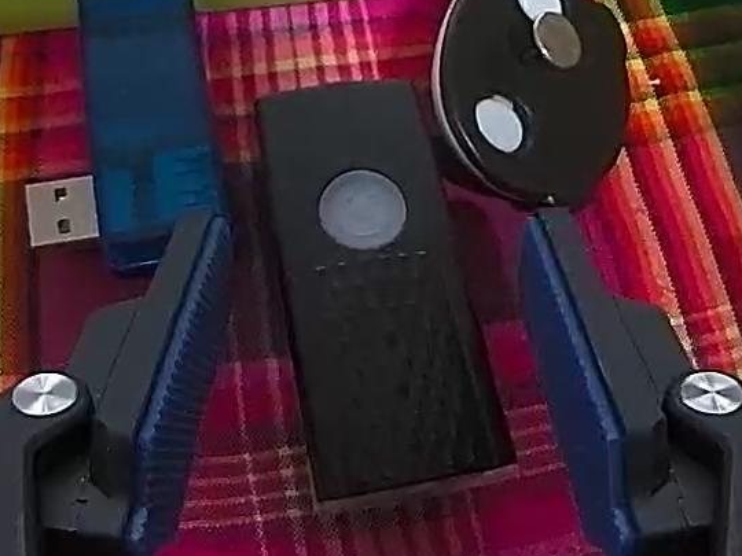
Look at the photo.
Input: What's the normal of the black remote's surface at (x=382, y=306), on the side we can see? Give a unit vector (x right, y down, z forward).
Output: (0.09, -0.36, -0.93)
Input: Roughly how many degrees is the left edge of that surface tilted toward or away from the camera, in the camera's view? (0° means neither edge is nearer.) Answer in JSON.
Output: {"direction": "toward", "degrees": 6}
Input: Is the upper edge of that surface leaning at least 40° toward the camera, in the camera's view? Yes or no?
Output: no
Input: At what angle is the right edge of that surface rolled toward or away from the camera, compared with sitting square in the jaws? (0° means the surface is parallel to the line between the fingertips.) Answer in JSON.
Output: {"direction": "away", "degrees": 4}
